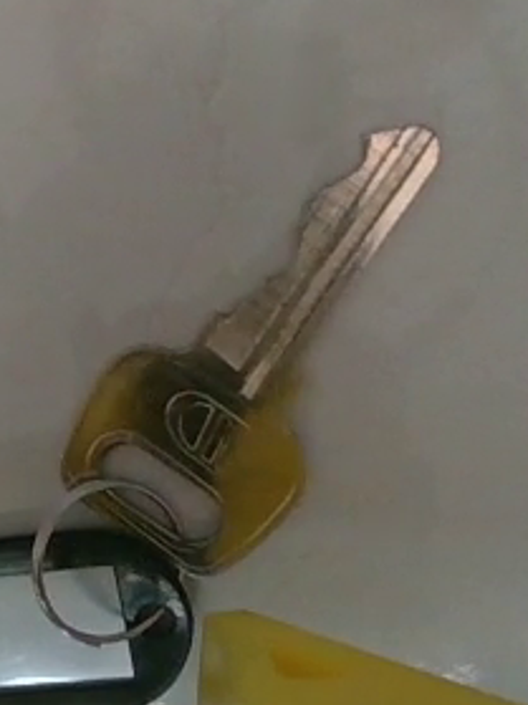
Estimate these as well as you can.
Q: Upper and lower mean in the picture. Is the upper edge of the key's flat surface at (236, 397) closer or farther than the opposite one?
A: closer
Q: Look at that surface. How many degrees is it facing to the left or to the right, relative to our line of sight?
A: right by 3 deg
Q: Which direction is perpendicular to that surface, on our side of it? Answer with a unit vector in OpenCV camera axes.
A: [0.07, 0.17, -0.98]
